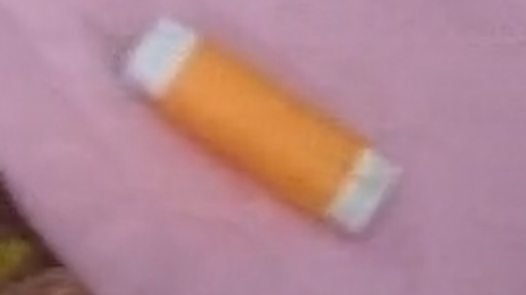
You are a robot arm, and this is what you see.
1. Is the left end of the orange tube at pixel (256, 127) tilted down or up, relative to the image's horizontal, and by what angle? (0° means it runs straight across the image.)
36 degrees up
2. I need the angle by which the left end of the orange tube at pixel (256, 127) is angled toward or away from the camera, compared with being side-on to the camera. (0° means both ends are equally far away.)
1 degree away from the camera
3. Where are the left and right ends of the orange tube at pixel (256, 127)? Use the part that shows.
(134, 40) and (378, 215)
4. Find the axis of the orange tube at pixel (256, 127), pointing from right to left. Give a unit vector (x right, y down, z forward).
(-0.81, -0.58, 0.01)
